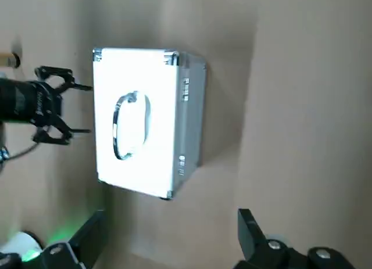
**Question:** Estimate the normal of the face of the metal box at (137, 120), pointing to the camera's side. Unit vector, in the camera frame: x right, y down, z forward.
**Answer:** [-0.31, 0.25, -0.92]

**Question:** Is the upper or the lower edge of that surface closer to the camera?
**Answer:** The upper edge.

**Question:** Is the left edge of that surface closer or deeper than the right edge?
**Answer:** Deeper.

